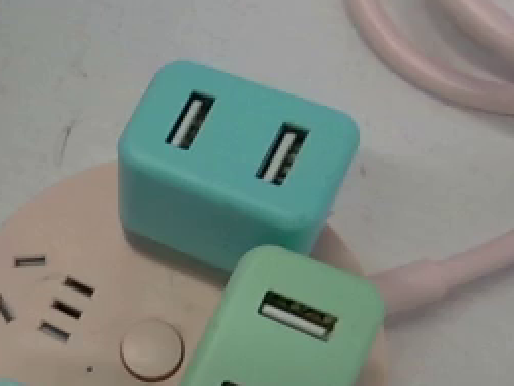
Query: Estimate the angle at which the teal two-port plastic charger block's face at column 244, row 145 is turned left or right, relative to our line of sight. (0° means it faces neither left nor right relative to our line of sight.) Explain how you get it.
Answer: Normal (right, down, forward): (0.11, -0.43, -0.90)
Result: 6 deg right.
